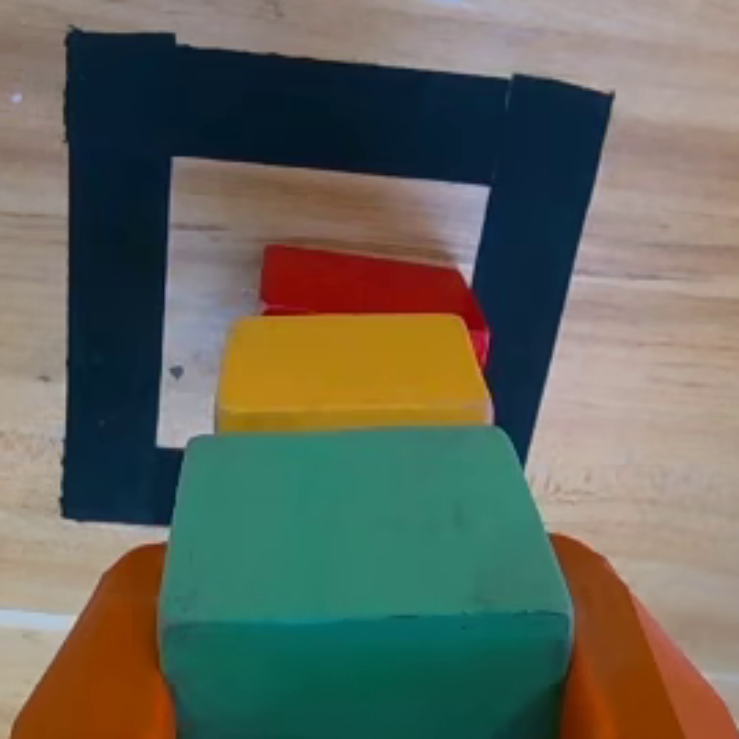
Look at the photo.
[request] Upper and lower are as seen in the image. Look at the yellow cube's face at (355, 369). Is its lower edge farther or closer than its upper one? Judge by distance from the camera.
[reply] Closer
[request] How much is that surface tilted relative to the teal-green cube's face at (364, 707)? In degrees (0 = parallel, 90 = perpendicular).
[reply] 87°
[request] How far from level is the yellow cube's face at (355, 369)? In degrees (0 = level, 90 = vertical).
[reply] 85°
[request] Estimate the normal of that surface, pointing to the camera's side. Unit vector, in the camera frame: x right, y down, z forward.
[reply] x=-0.01, y=-0.90, z=-0.43
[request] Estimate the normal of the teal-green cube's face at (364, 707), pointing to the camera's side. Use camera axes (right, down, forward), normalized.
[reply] x=0.05, y=0.38, z=-0.92
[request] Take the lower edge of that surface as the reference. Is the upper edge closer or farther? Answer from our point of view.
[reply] Closer
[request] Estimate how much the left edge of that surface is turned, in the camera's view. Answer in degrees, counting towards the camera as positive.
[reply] 3
